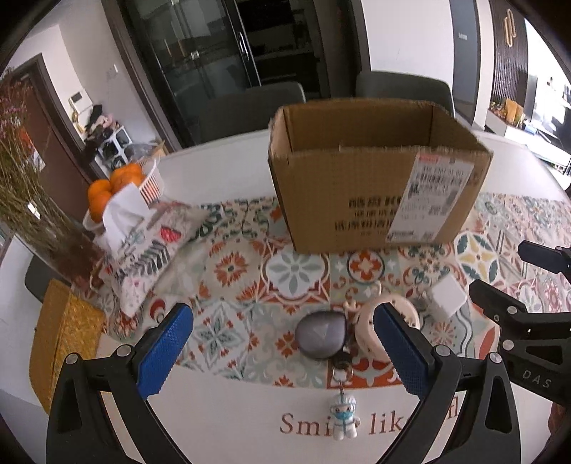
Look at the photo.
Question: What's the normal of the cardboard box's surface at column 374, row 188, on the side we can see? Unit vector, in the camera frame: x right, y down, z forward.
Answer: (-0.07, 0.78, -0.62)

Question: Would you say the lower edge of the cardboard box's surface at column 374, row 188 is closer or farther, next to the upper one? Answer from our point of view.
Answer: Farther.

